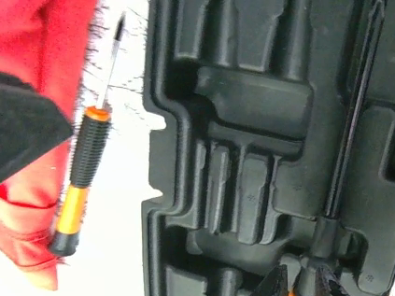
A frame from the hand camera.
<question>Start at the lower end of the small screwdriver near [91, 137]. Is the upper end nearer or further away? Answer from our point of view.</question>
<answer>Nearer</answer>
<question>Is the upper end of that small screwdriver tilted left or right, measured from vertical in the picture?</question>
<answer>Right</answer>
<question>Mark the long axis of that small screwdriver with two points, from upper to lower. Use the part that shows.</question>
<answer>[125, 14] and [60, 256]</answer>
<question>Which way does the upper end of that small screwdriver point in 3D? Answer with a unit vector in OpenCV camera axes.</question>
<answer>[0.35, -0.91, -0.23]</answer>
